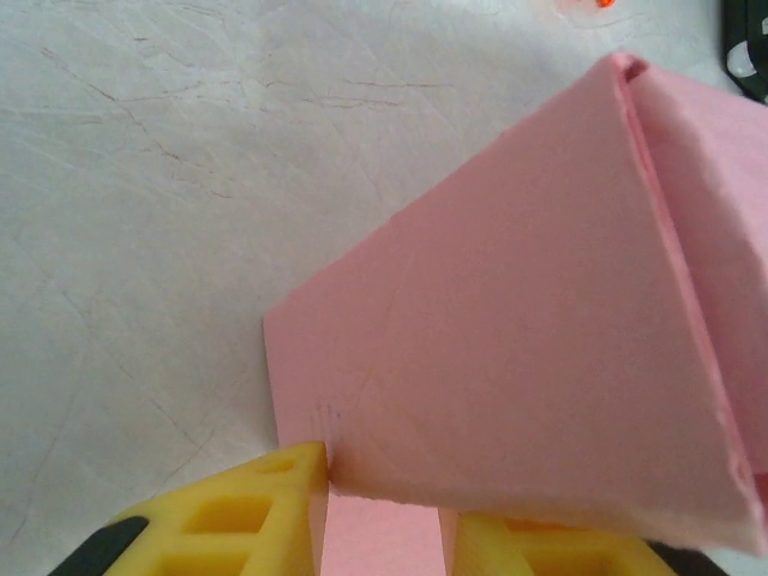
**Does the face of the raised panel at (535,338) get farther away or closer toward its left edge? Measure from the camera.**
farther away

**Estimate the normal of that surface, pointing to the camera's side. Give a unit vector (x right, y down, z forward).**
(-0.82, -0.04, -0.58)

